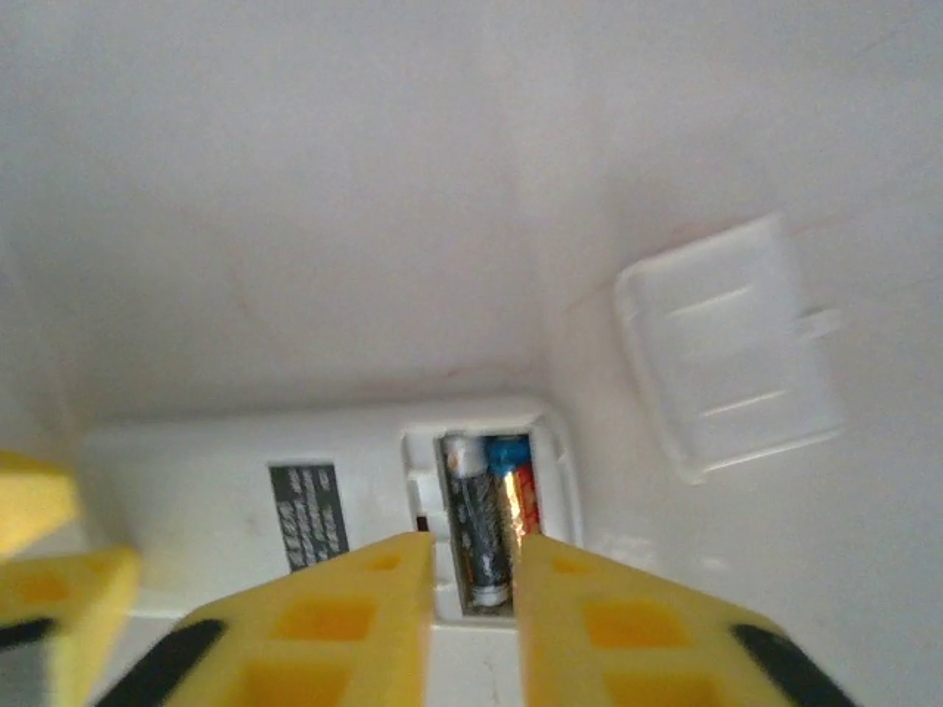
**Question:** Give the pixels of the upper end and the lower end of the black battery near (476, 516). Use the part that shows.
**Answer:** (459, 432) and (493, 606)

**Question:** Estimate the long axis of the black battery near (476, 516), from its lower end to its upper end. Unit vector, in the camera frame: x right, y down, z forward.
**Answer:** x=-0.18, y=-0.97, z=-0.15

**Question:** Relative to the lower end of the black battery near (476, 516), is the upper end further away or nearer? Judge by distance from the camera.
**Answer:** Nearer

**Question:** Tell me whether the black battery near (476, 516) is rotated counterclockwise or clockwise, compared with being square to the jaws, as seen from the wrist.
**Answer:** Counterclockwise

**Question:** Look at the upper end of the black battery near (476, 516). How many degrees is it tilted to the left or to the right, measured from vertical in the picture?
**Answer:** To the left by 11°

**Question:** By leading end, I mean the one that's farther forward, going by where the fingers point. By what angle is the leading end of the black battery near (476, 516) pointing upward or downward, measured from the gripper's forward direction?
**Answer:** Upward by 72°

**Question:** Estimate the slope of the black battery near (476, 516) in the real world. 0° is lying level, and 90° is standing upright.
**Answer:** 0°

